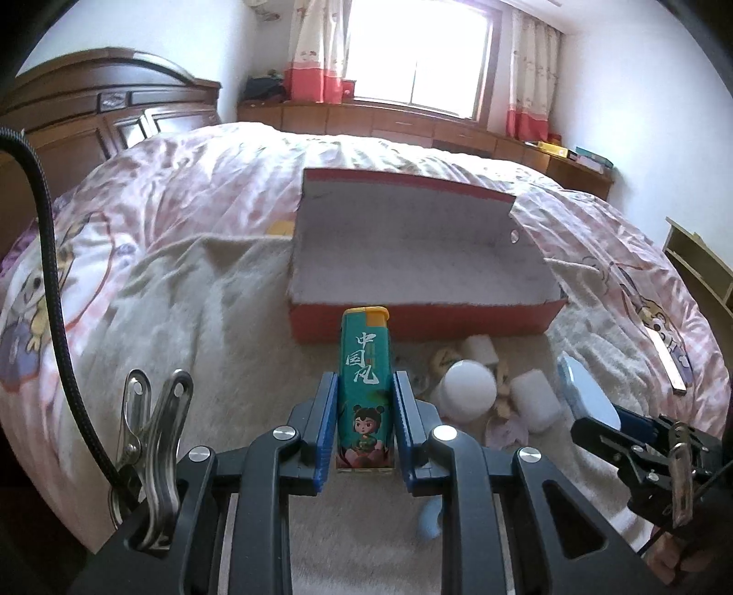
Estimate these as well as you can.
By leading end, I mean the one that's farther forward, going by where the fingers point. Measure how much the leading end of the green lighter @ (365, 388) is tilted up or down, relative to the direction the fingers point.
41° up.
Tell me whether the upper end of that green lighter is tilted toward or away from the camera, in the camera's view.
Away.
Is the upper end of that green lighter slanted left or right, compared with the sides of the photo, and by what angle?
1° left.
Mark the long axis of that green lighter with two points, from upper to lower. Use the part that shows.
(364, 306) and (367, 469)
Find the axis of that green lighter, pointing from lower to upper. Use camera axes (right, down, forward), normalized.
[-0.01, -0.81, 0.58]
